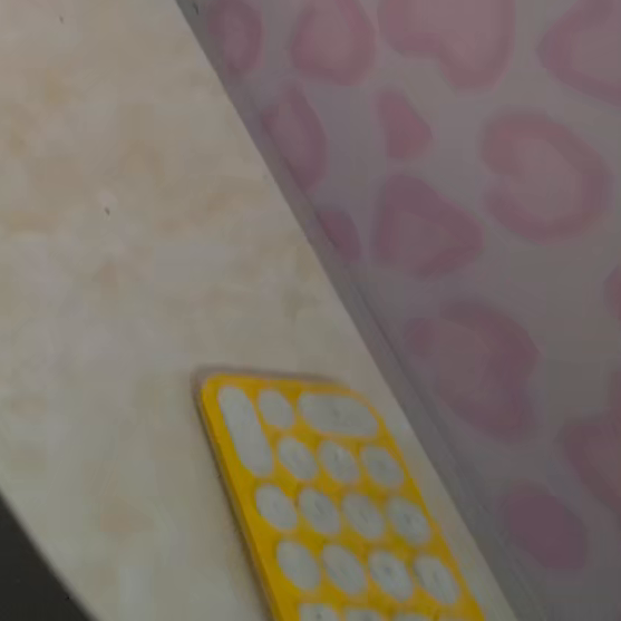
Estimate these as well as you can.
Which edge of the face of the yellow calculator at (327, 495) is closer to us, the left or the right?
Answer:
left
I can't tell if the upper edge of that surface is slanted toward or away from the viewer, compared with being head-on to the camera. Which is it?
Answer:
away
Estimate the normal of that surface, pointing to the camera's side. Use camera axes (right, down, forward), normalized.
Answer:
[0.54, -0.45, -0.71]
